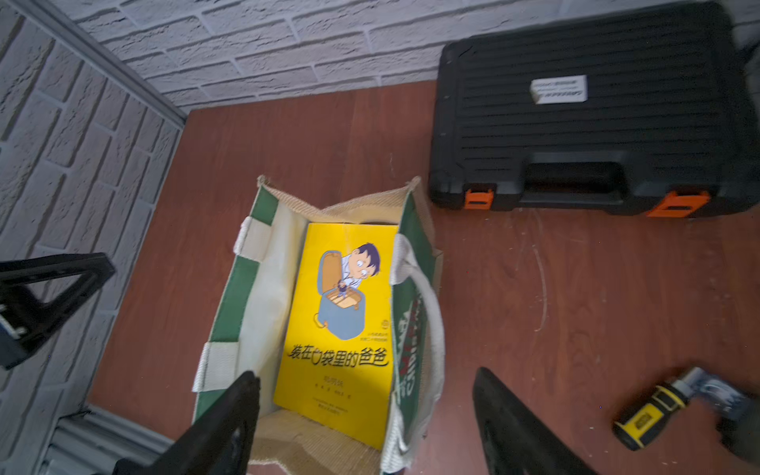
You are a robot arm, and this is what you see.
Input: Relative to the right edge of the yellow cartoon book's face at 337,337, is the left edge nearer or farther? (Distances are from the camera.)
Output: farther
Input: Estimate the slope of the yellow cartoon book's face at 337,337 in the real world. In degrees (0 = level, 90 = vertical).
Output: 4°
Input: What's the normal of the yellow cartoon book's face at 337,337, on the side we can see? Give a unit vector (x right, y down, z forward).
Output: x=-0.31, y=-0.31, z=-0.90
